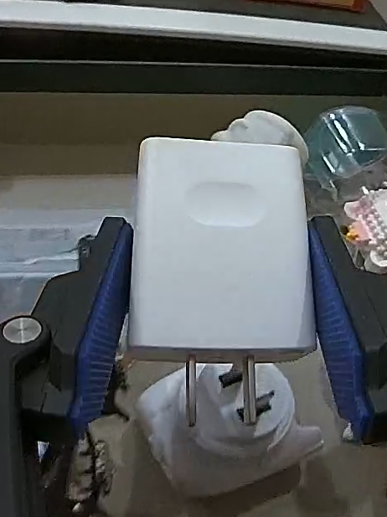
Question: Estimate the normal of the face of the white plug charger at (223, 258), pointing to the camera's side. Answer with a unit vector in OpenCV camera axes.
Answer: x=0.07, y=-0.26, z=-0.96

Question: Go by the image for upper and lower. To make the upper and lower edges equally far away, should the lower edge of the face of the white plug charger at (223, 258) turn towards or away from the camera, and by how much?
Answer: Turn it 15° away from the camera

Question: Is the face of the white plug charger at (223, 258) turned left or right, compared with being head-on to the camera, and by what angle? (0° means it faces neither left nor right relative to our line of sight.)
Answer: 7° right

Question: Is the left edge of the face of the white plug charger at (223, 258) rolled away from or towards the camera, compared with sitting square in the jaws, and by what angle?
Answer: 5° towards

